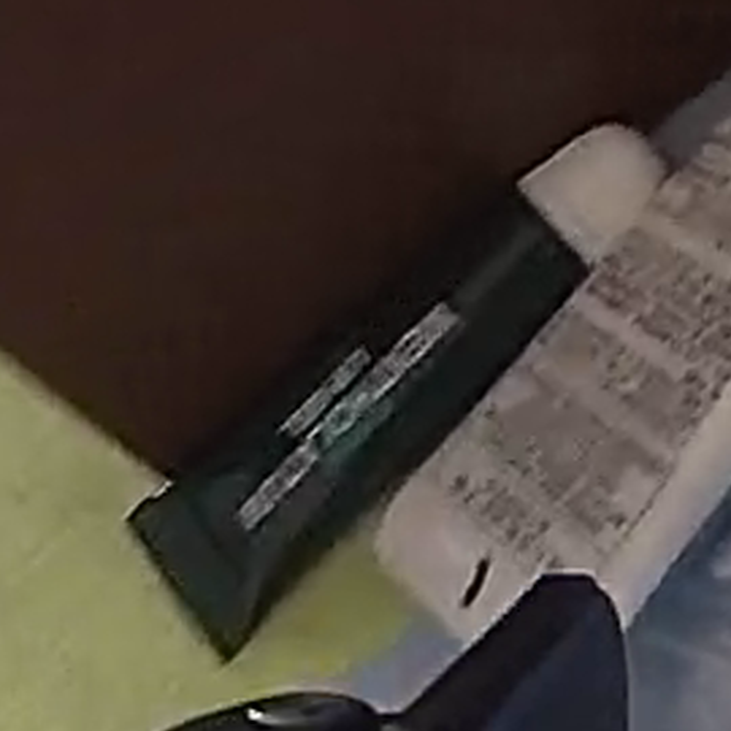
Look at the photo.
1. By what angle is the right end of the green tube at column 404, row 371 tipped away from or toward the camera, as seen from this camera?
9 deg toward the camera
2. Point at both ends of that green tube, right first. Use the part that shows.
column 643, row 143 and column 169, row 600
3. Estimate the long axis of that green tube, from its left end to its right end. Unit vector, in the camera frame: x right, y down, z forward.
[0.72, -0.68, -0.16]
